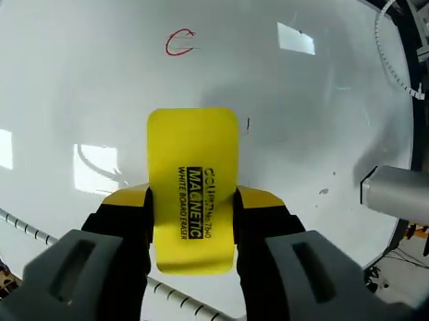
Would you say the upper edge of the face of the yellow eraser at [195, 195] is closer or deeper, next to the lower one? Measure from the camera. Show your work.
Normal (right, down, forward): x=0.13, y=0.16, z=-0.98
Result: Closer.
